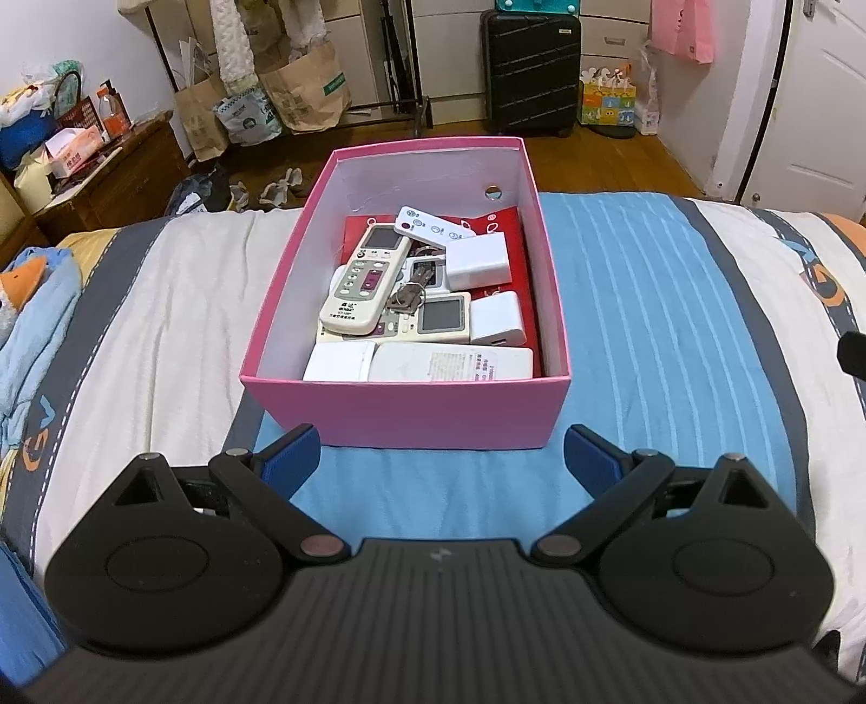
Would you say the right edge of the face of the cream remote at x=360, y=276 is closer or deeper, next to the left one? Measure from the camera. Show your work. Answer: Normal (right, down, forward): (-0.11, -0.59, -0.80)
Result: Closer.
